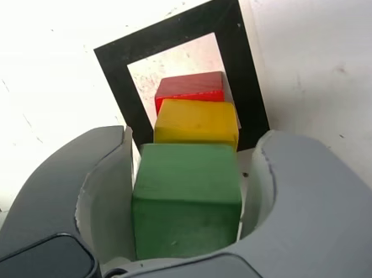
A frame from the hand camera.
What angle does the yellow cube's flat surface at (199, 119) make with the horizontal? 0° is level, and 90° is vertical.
86 deg
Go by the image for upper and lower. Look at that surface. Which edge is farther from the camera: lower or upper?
the upper edge
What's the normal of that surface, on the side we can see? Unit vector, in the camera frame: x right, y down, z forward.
[0.02, -0.86, -0.52]
